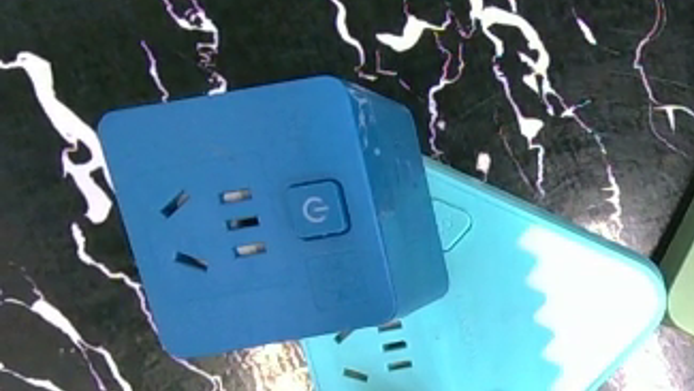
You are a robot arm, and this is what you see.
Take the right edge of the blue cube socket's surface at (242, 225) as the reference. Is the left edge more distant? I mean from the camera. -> Yes.
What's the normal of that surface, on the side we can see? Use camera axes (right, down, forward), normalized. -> (-0.30, 0.01, -0.95)
